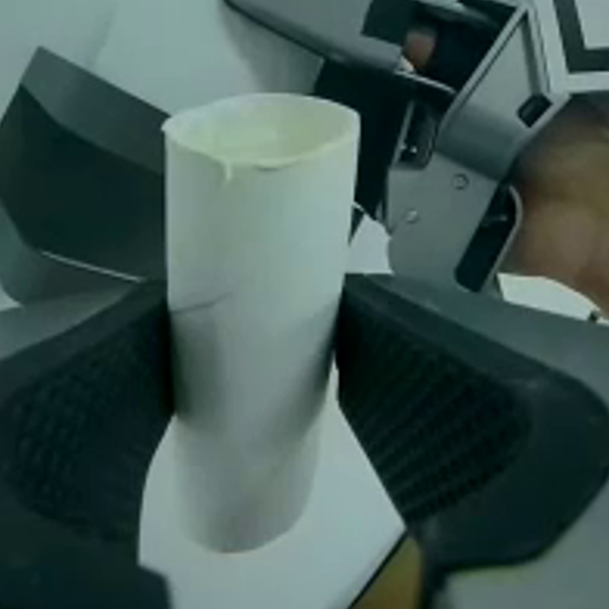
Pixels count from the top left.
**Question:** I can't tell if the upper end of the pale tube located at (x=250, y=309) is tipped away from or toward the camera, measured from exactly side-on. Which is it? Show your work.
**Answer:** Ends: upper (x=256, y=93); lower (x=242, y=553)
Axis, lower to upper (right, down, forward): [0.06, -0.83, -0.56]
Result: Toward the camera.

